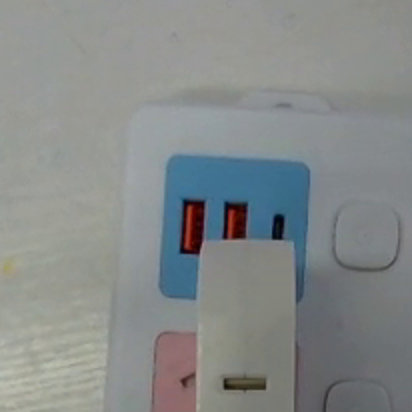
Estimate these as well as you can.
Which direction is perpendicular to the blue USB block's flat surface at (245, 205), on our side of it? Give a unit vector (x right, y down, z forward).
x=-0.08, y=-0.25, z=-0.96
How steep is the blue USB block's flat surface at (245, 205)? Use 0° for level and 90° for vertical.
3 degrees
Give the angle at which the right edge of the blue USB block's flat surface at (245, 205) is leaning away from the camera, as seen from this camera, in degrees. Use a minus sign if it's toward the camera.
-2
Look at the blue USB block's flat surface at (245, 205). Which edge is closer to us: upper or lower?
lower
